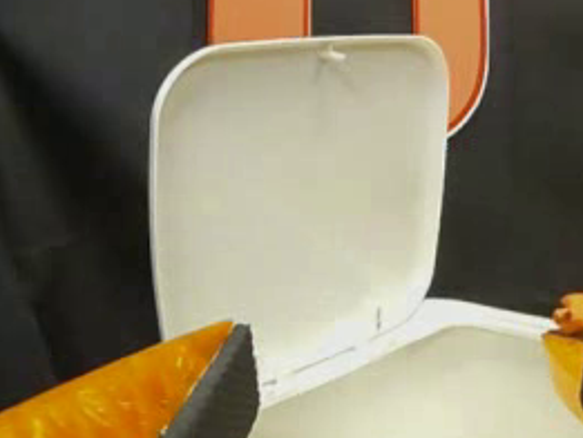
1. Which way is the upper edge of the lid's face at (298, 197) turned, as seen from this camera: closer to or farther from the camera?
closer
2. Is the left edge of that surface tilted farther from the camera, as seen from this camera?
no
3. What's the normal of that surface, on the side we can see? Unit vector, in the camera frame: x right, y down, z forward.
x=0.67, y=0.29, z=-0.68
